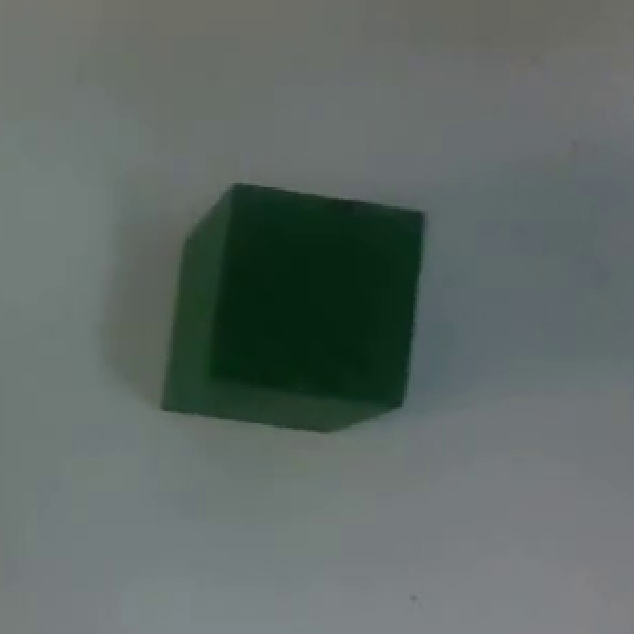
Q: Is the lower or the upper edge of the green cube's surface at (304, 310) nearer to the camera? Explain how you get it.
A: Normal (right, down, forward): (0.24, -0.22, -0.95)
Result: Lower.
